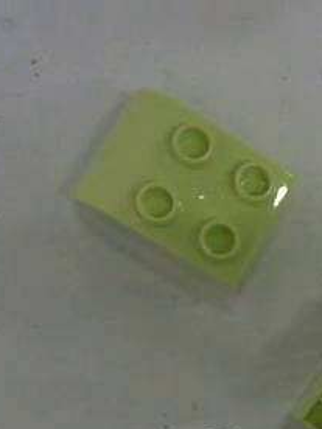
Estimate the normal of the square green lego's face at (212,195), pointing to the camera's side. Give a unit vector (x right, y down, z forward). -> [-0.13, -0.23, -0.96]
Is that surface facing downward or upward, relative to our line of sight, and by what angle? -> 15° up
